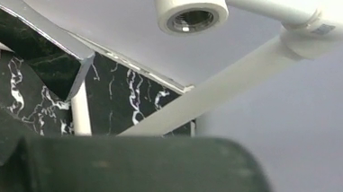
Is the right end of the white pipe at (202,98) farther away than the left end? no
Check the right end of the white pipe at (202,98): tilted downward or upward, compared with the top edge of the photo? upward
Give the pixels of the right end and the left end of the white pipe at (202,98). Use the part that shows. (290,47) and (126,142)
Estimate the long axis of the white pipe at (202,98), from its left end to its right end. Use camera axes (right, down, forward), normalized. [0.61, -0.45, -0.65]
